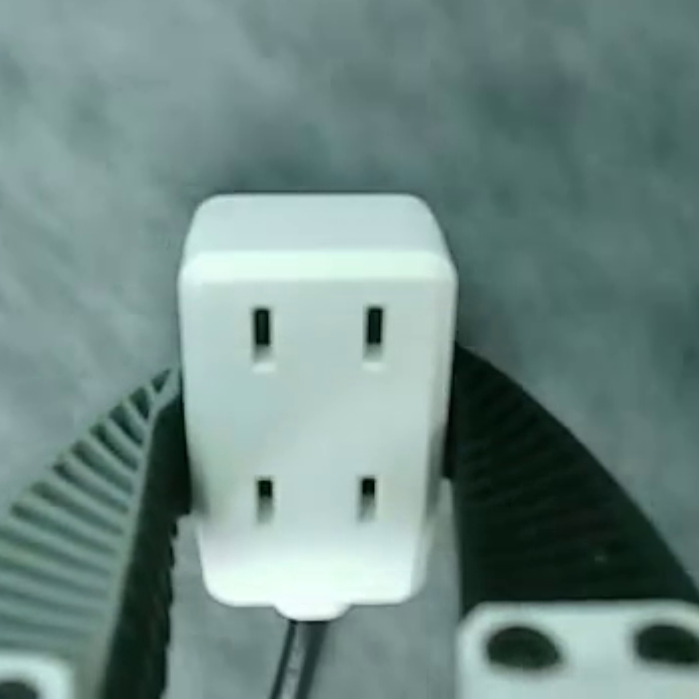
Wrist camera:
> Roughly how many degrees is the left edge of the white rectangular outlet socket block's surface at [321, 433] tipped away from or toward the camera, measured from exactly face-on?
0 degrees
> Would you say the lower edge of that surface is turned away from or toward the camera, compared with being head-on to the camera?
away
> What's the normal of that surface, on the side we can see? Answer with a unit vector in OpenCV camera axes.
(0.02, 0.53, -0.85)
